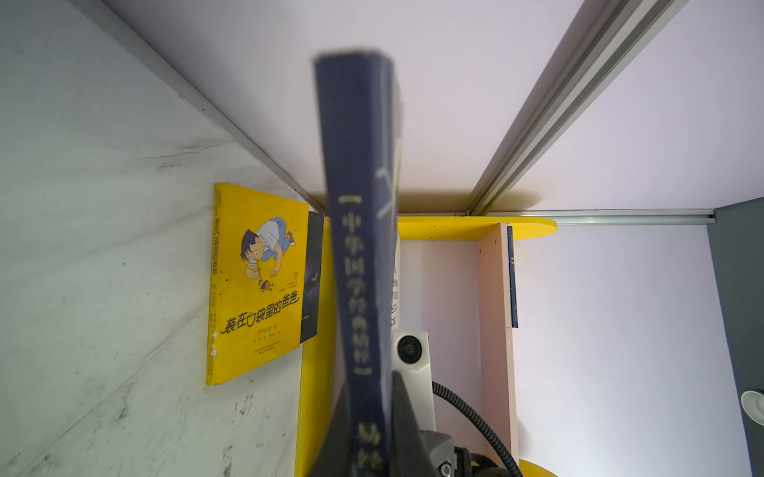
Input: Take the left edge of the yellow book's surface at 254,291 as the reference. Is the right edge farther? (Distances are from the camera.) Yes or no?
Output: yes
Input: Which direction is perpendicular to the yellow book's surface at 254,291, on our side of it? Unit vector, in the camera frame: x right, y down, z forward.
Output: x=0.92, y=0.00, z=-0.40
